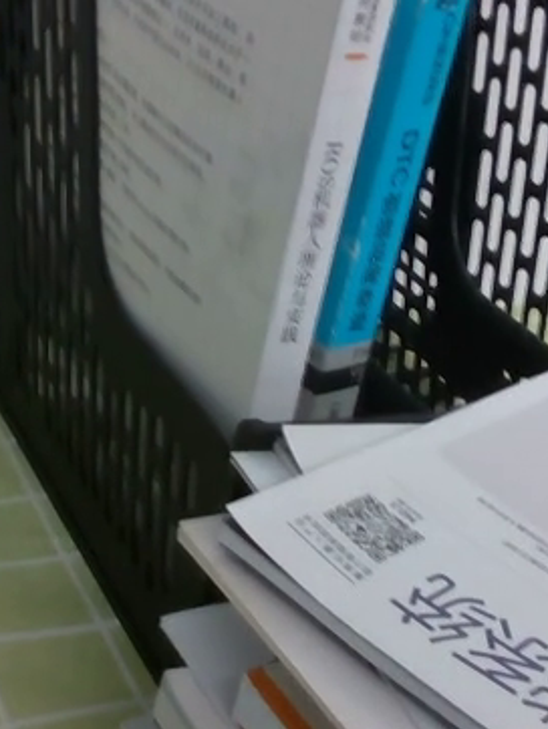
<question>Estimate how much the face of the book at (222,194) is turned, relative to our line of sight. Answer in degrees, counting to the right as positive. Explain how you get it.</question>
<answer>Normal (right, down, forward): [-0.82, 0.14, -0.56]
Result: -57</answer>
